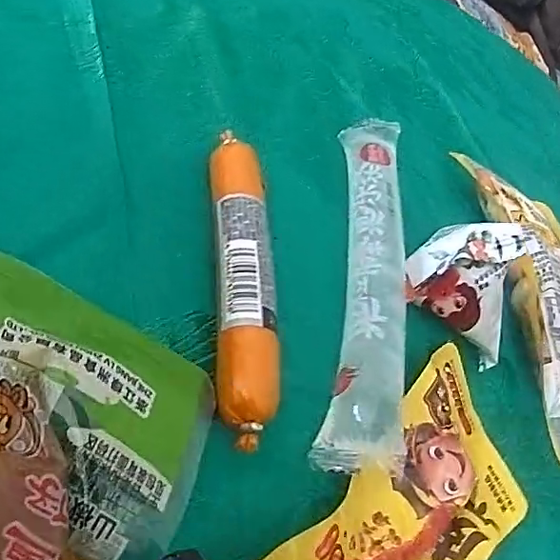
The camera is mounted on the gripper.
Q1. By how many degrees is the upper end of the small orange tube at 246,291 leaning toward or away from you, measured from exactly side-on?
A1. Away by 34°.

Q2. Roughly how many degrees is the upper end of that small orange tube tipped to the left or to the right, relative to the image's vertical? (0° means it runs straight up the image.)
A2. Left by 3°.

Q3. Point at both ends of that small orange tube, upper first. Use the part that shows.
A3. 228,132 and 247,451

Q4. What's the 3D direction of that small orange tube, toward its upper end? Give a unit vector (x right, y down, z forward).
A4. x=-0.07, y=-0.84, z=0.54

